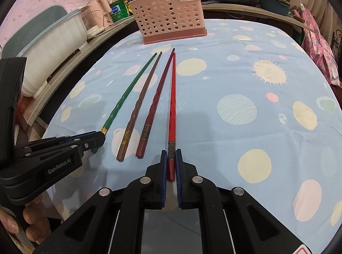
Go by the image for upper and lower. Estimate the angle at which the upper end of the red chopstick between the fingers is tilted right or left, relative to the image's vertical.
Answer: 1 degree right
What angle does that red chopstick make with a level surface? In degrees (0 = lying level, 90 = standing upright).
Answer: 2 degrees
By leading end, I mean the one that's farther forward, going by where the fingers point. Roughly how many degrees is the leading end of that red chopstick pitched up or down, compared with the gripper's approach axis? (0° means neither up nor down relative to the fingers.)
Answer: 39 degrees up
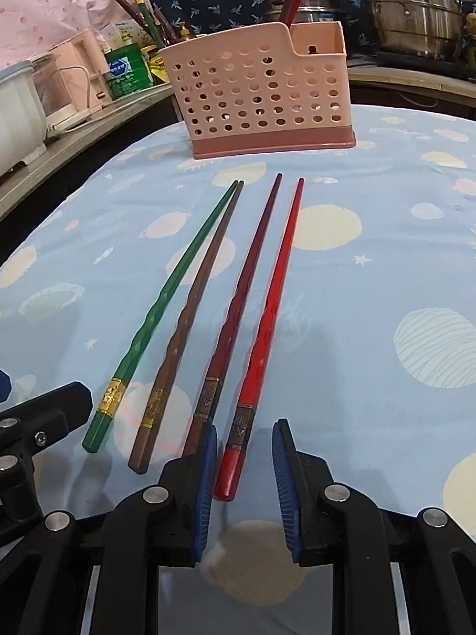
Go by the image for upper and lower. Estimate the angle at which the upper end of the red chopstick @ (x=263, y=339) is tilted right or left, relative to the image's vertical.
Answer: 14 degrees right
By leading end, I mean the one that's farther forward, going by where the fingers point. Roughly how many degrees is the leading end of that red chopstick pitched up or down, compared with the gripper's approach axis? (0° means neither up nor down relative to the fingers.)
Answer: 43 degrees up
